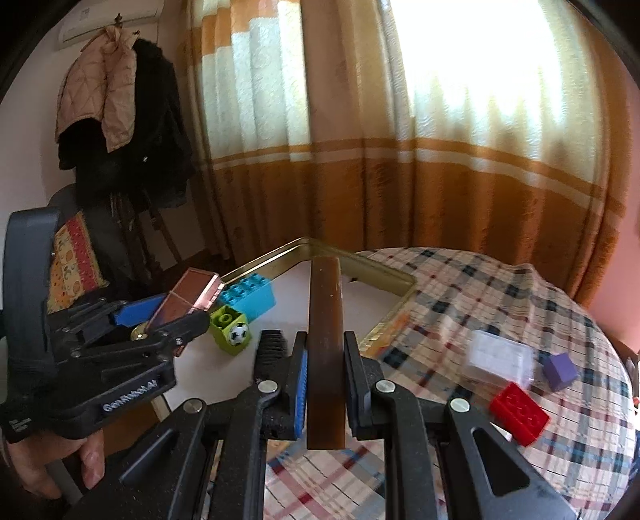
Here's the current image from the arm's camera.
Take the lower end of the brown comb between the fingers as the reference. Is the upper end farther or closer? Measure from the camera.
farther
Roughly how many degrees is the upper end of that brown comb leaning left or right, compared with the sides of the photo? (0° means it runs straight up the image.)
0 degrees
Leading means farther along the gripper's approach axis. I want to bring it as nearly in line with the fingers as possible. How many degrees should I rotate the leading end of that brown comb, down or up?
turn it 39 degrees down
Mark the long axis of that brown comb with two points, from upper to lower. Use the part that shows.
column 325, row 256 and column 326, row 449
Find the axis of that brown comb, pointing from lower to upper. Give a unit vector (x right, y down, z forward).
x=0.01, y=-0.77, z=0.64
